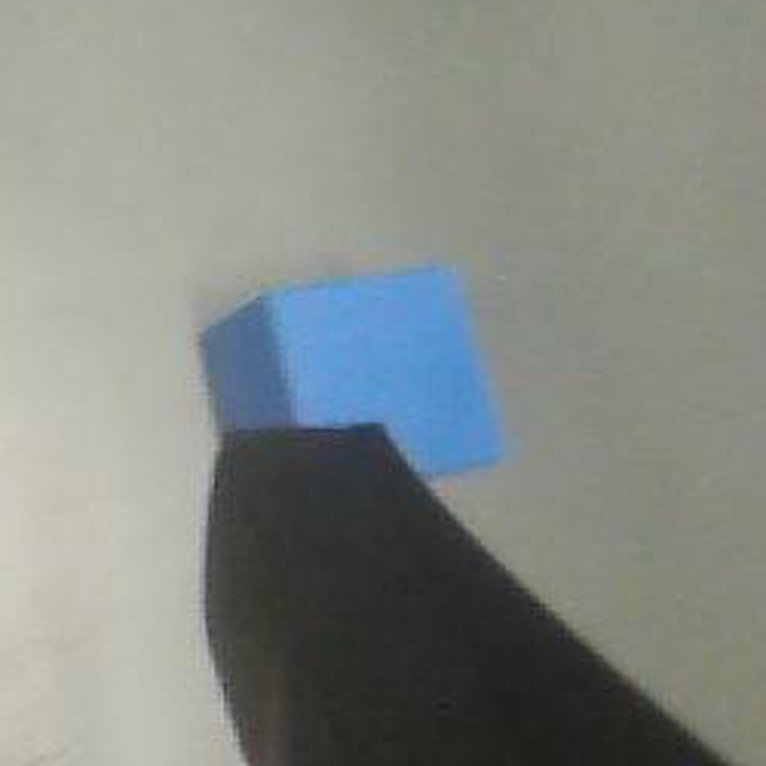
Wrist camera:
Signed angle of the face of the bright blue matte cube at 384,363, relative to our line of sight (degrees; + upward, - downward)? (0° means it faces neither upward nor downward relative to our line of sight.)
11
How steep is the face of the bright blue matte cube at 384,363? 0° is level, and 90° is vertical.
8°
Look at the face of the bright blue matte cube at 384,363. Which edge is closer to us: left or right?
left
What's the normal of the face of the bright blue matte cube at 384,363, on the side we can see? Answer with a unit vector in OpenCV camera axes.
x=0.53, y=-0.15, z=-0.84
